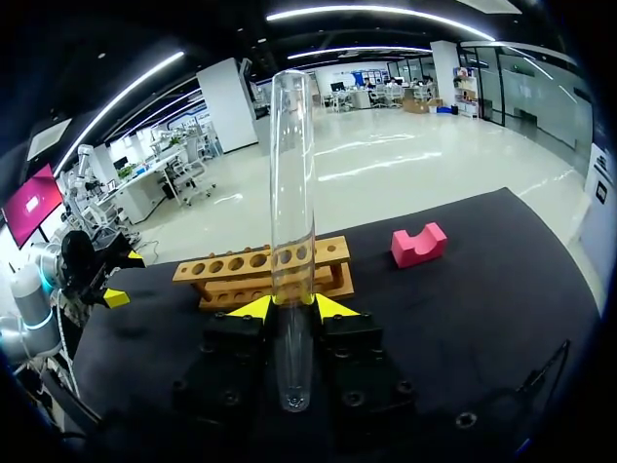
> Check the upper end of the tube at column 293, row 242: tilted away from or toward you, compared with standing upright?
away from me
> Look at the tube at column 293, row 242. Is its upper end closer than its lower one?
yes
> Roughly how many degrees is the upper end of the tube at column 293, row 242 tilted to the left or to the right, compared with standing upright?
to the right by 23°
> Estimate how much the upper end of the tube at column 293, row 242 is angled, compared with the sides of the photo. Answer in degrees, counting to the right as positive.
0
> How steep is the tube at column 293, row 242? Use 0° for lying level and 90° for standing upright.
53°
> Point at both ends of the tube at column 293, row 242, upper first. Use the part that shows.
column 293, row 70 and column 296, row 411
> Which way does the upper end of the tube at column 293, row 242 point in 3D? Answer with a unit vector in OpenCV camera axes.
[0.00, -1.00, -0.07]
